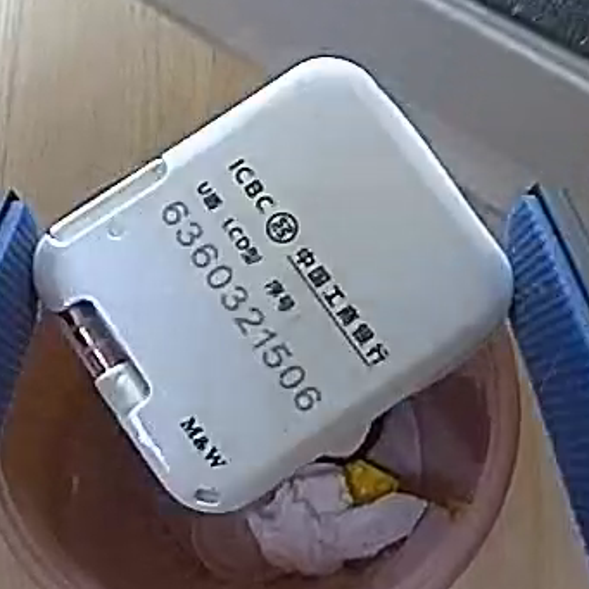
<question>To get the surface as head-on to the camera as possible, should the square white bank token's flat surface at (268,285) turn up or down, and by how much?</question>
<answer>Turn it 4° down</answer>
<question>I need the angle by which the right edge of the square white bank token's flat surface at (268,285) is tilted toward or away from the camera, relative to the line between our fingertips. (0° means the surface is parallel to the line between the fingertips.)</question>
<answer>1° away from the camera</answer>
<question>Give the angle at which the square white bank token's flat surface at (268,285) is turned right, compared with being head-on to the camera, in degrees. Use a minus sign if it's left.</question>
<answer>1</answer>
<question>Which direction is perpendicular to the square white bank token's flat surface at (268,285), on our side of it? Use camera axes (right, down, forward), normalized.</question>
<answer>[0.04, -0.07, -1.00]</answer>
